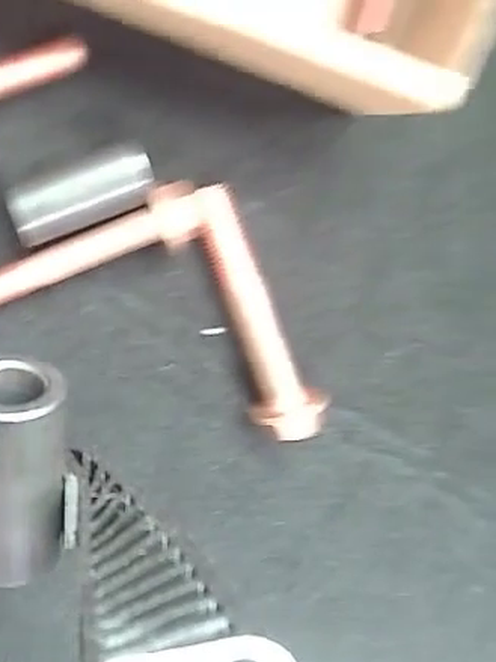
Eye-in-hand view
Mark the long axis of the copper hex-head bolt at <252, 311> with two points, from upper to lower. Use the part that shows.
<206, 186> and <299, 440>

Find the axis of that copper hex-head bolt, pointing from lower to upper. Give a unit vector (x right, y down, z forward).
x=-0.31, y=-0.88, z=-0.37

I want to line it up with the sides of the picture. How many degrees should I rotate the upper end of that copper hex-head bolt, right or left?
Turn it right by 20°

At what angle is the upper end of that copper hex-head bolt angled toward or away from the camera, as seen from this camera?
Toward by 21°

